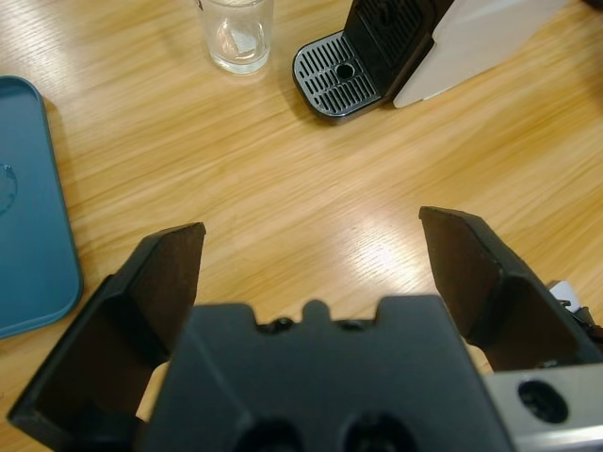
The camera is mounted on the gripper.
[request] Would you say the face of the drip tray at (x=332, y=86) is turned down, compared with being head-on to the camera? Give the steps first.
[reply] Normal (right, down, forward): [0.14, -0.14, -0.98]
Result: no
